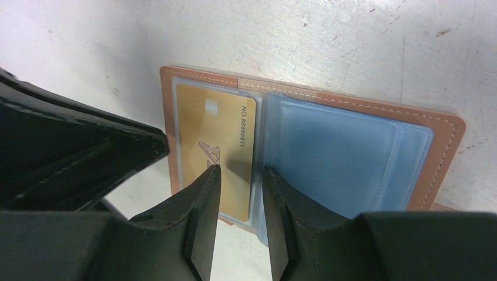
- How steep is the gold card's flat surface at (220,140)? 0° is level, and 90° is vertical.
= 1 degree
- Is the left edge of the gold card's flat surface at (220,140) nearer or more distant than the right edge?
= more distant
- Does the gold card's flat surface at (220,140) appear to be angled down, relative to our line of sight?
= yes
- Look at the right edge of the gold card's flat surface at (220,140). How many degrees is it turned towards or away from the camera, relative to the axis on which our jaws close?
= 30 degrees towards the camera
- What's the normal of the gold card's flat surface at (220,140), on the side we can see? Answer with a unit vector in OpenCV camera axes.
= x=-0.48, y=0.35, z=-0.80
